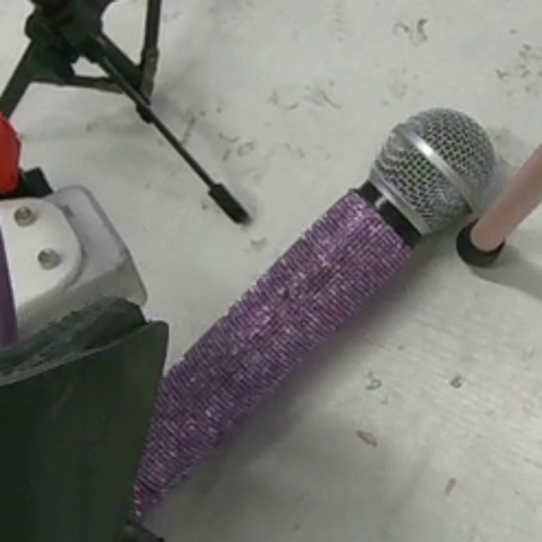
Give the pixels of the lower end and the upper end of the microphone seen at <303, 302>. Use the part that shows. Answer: <114, 494> and <478, 124>
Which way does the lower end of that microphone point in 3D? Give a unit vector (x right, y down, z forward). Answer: x=-0.69, y=0.71, z=0.13
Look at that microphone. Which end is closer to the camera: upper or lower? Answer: upper
